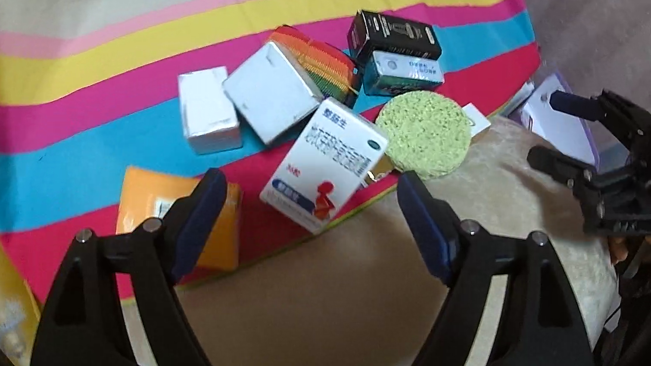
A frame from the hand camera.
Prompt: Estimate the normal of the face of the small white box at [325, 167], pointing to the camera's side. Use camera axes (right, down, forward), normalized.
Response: x=-0.10, y=0.30, z=-0.95

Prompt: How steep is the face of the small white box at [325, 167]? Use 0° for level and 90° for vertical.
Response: 37°

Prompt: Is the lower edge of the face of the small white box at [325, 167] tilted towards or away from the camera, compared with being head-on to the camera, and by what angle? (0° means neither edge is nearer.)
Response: 14° away from the camera

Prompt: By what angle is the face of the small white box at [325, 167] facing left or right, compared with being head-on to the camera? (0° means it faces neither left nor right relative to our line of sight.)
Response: 6° left

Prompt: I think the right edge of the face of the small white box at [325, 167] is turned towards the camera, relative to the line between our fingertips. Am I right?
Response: yes

